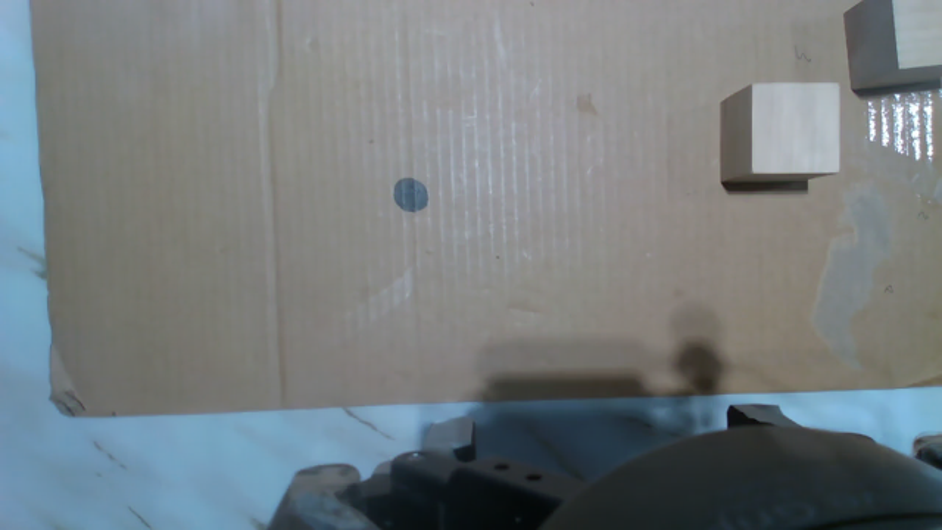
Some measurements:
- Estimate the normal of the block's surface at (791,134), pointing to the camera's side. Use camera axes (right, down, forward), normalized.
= (-0.01, 0.02, -1.00)
